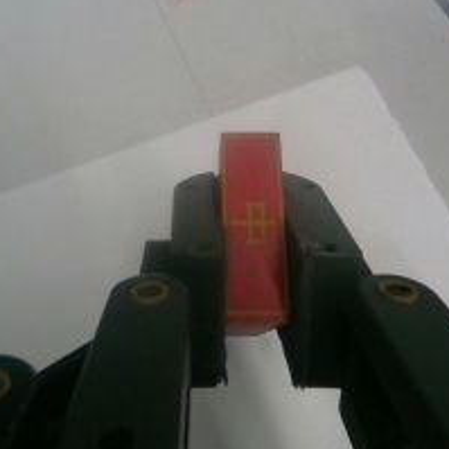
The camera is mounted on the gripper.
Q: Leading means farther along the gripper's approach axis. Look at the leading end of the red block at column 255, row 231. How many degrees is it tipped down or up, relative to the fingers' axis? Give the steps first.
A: Ends: upper column 250, row 132; lower column 259, row 332
Axis, lower to upper (right, down, forward): [-0.02, -0.94, 0.33]
Fingers: [-0.05, -0.38, 0.92]
Result: 48 deg up.
